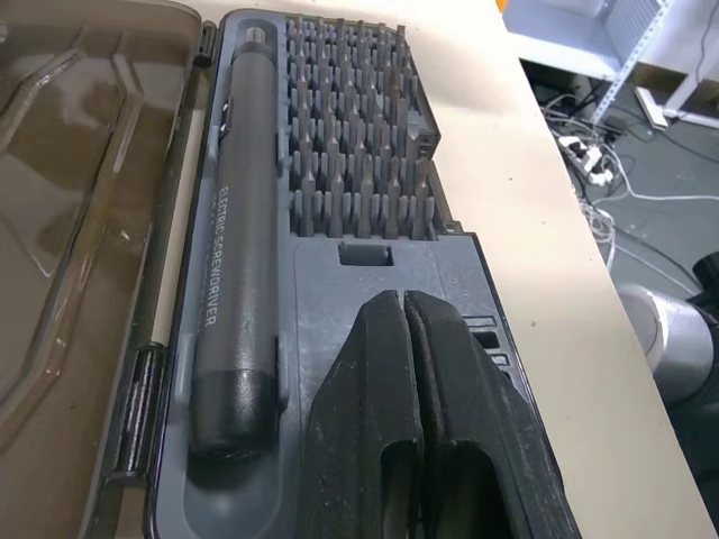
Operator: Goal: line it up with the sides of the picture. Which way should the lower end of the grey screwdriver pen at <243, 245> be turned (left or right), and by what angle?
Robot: Turn it 4 degrees right
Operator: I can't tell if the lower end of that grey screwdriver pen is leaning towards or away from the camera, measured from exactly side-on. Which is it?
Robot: Towards the camera
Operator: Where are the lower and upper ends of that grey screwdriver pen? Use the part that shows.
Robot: <228, 456> and <260, 28>
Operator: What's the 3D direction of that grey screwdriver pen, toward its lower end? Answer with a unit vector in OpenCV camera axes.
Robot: (0.09, 0.81, -0.58)
